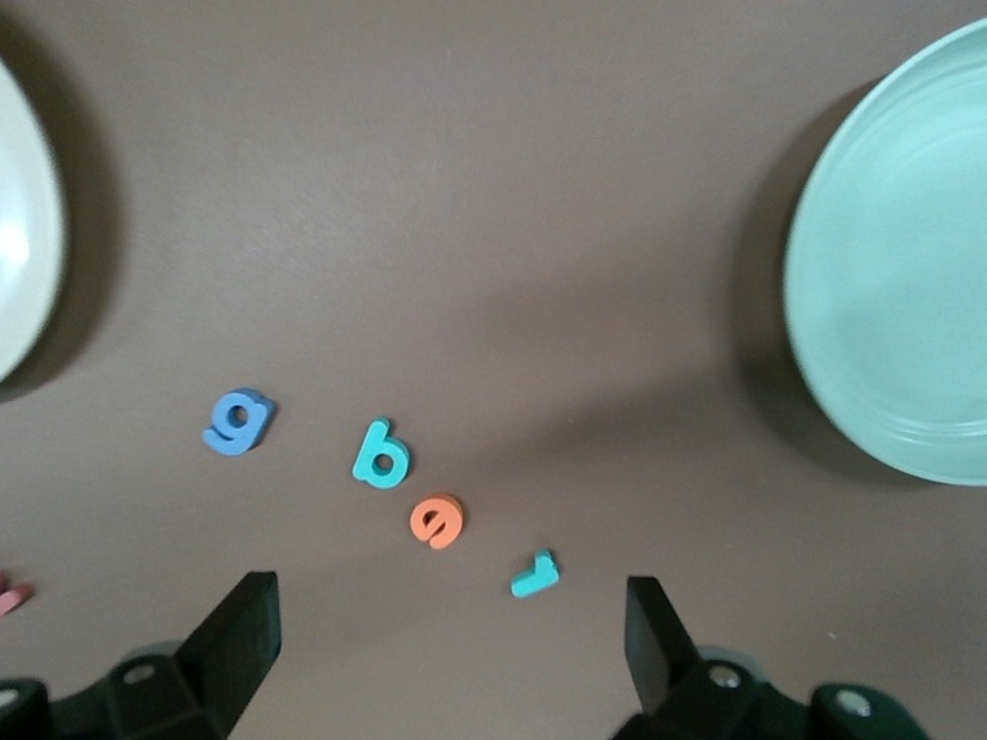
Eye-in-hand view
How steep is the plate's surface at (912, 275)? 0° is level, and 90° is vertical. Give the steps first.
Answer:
Normal (right, down, forward): (0.02, 0.19, -0.98)
Up: (-0.02, 0.20, -0.98)
Result: 2°
